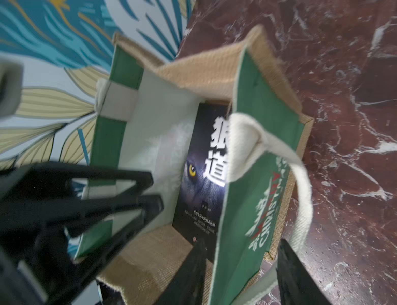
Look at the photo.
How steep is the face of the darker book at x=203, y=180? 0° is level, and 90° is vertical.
6 deg
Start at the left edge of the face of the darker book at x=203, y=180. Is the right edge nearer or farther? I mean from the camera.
nearer
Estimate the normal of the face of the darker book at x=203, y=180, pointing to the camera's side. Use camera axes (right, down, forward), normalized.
[-0.74, -0.12, -0.66]
